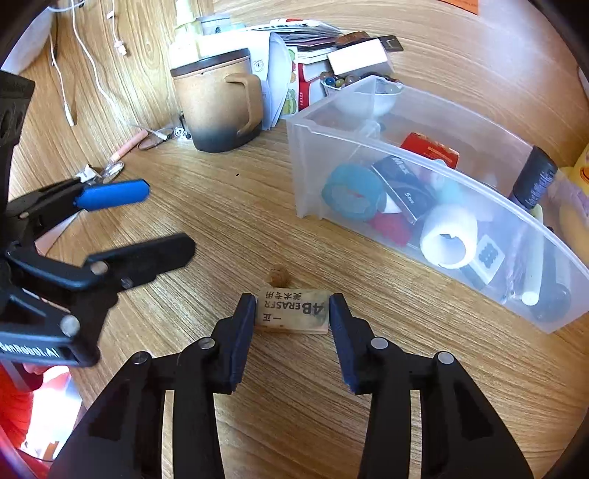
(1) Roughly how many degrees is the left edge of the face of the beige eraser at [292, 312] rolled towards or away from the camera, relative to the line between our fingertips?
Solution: 5° away.
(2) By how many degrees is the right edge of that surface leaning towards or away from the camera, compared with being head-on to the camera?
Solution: 4° towards.
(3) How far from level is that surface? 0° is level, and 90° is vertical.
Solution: 3°.
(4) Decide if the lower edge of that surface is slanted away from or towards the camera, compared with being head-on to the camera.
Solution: Towards.
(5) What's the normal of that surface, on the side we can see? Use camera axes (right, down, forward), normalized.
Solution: (-0.07, -0.56, -0.83)
